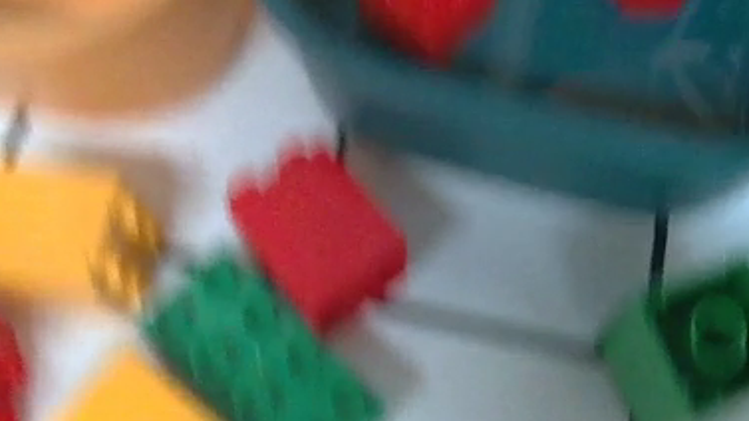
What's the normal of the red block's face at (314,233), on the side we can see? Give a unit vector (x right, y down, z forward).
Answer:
[-0.04, -0.38, -0.92]
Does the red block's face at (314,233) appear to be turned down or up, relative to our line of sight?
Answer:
Up.
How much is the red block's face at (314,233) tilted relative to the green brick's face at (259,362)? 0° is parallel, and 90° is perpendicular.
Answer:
1°.
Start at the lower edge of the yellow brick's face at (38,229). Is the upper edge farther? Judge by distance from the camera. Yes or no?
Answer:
Yes.
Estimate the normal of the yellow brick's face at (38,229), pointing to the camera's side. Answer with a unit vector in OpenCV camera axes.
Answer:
[-0.04, -0.39, -0.92]
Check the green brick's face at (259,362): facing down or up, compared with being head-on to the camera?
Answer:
Up.
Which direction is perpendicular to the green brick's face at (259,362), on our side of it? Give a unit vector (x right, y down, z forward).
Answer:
[-0.02, -0.39, -0.92]
